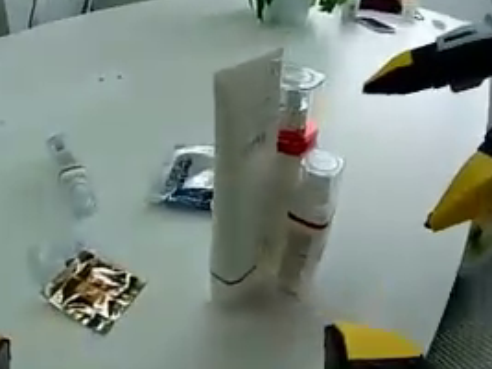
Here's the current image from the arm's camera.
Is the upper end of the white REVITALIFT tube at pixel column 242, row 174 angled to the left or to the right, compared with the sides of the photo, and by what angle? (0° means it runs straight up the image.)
right by 5 degrees
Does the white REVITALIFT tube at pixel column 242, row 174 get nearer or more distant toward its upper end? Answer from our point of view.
nearer
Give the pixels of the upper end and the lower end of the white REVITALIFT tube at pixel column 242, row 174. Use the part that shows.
column 251, row 46 and column 228, row 301
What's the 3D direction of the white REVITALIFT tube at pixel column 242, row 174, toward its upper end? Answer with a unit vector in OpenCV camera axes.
x=0.08, y=-0.83, z=-0.55
